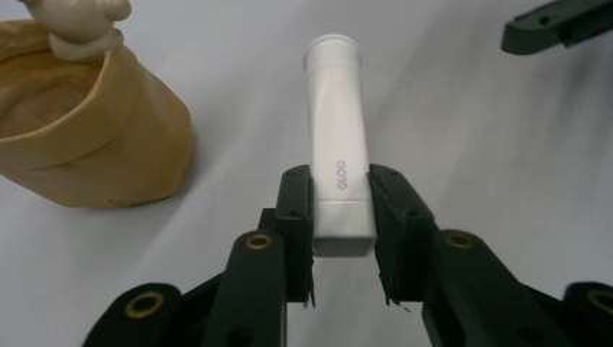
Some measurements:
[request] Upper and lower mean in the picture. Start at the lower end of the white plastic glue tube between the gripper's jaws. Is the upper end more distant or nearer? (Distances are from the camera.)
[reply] more distant
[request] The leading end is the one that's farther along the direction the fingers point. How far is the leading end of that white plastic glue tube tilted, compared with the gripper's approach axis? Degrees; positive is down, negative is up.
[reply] -44
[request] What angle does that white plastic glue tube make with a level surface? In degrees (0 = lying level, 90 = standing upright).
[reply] 3°
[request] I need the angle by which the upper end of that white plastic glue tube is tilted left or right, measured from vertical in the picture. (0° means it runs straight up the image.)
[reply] 3° left
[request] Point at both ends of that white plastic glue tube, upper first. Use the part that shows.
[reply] [333, 34] and [346, 255]
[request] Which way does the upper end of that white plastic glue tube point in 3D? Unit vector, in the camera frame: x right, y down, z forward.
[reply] [0.00, -0.89, 0.46]
